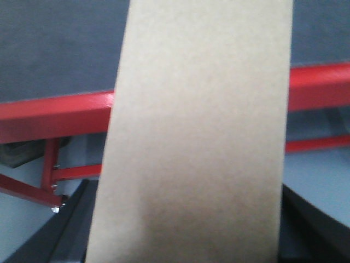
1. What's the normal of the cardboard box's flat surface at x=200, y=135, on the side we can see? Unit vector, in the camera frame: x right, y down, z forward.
[-0.10, -0.16, -0.98]
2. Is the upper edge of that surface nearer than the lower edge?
nope
